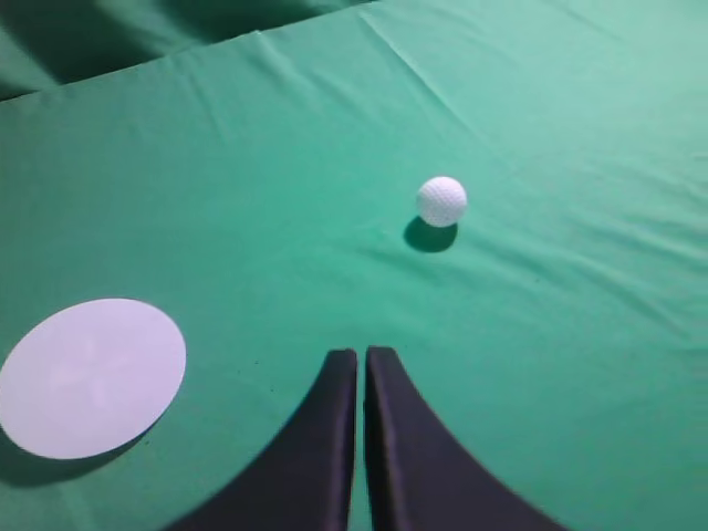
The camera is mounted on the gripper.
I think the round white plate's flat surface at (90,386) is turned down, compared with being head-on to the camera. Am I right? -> No.
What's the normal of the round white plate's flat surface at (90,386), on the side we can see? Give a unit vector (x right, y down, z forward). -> [0.04, -0.63, -0.78]
